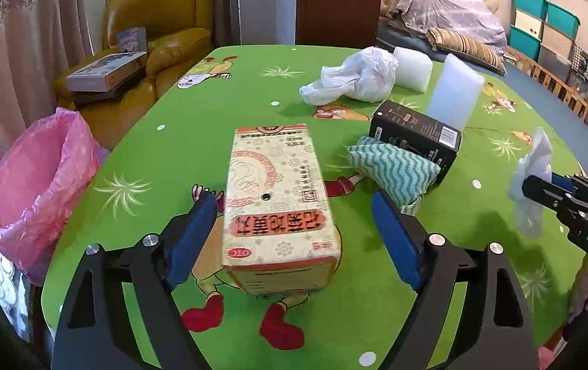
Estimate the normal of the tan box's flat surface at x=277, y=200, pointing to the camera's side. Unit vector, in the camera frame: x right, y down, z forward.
[-0.05, -0.65, -0.76]
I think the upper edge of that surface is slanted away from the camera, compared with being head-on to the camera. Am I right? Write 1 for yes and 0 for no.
1
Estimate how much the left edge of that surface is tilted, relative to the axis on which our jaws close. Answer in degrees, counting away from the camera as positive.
3
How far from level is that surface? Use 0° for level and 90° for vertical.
4°.
